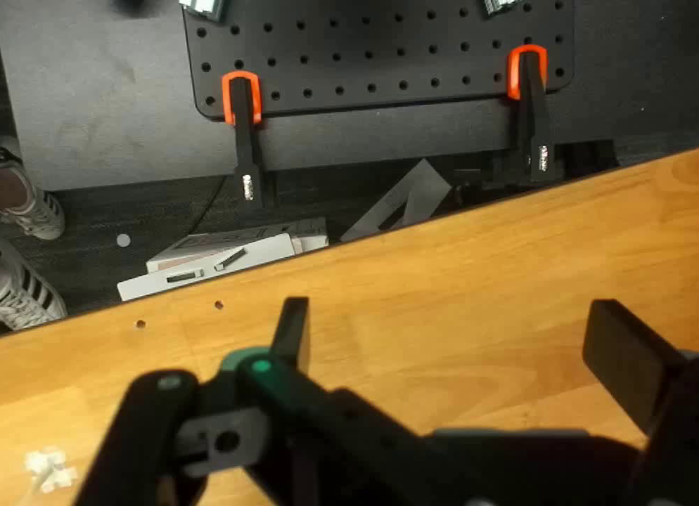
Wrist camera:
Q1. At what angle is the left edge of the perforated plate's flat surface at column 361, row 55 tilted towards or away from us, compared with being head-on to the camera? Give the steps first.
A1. Normal (right, down, forward): [0.08, 0.15, -0.98]
Result: 6 degrees towards

